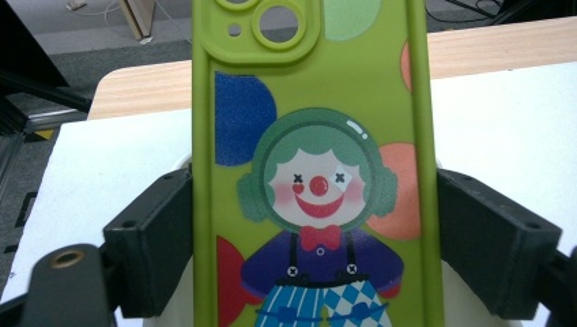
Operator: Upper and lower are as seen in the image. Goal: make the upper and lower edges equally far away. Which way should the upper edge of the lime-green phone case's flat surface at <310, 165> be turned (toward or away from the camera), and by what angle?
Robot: turn it 3 degrees toward the camera
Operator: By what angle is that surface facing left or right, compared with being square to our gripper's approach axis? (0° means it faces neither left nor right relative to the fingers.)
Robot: 2 degrees right
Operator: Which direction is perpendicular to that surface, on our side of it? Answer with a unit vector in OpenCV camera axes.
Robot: [0.03, -0.06, -1.00]
